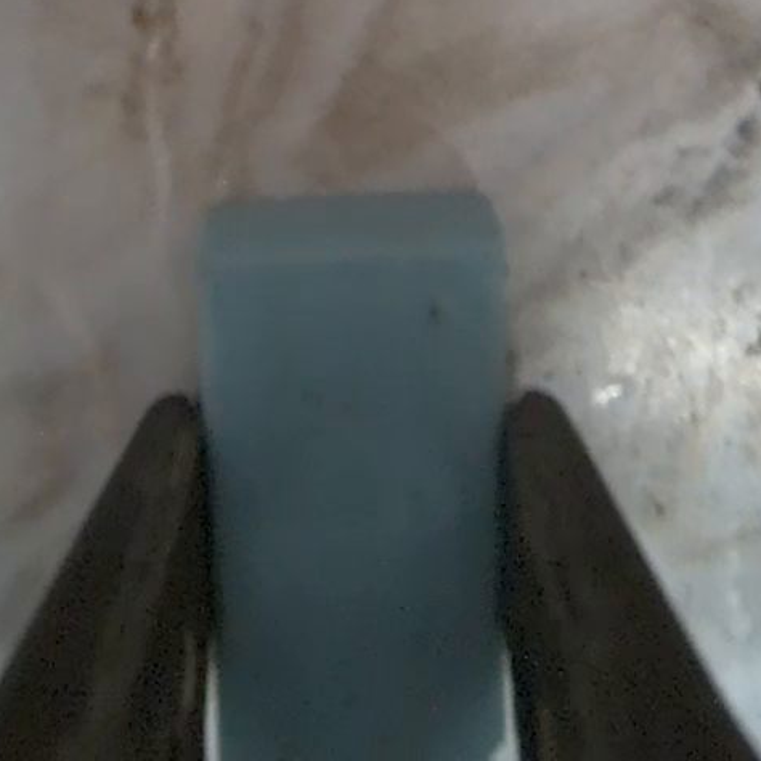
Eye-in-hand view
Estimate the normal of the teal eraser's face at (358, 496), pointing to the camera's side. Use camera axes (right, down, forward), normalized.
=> [0.05, 0.43, -0.90]
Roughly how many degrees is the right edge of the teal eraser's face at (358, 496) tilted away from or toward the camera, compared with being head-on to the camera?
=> 2 deg away from the camera
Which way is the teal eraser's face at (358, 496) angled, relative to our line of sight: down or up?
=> down
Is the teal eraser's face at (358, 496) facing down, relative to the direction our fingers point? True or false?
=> false
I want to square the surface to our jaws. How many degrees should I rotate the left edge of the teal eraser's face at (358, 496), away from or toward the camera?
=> turn it 2 deg away from the camera
